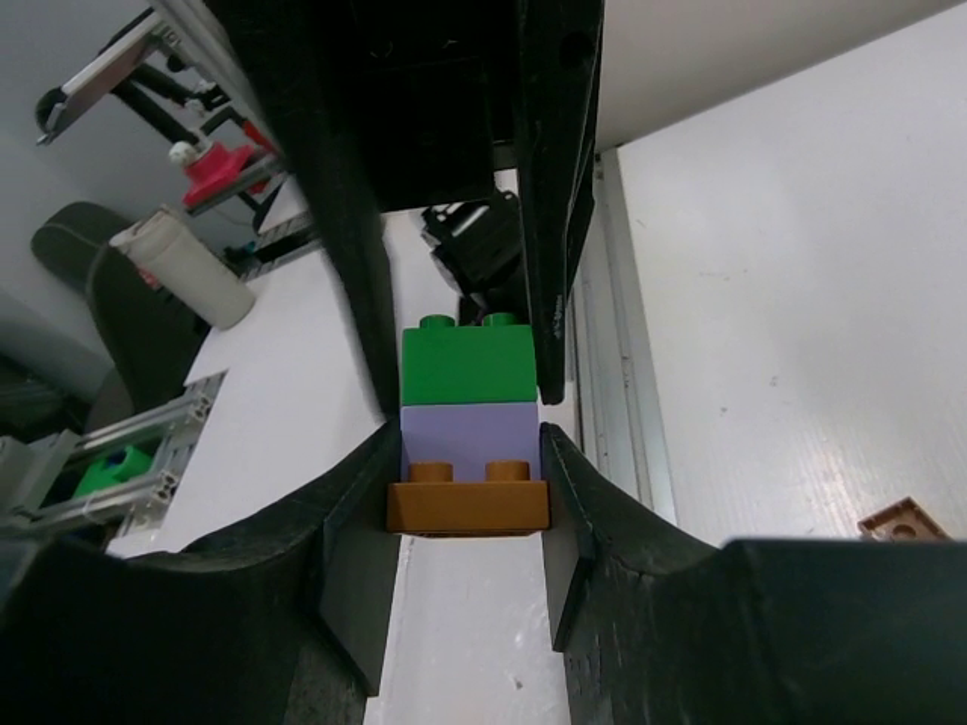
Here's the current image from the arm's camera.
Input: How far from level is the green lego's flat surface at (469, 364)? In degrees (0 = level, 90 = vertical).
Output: 33 deg
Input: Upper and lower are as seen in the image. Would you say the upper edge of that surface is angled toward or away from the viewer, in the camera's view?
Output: Away
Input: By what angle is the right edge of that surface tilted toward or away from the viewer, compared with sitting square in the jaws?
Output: Toward by 1 deg
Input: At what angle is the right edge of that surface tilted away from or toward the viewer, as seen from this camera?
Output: Toward by 4 deg
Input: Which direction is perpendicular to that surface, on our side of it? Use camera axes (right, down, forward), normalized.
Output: x=-0.05, y=-0.36, z=-0.93
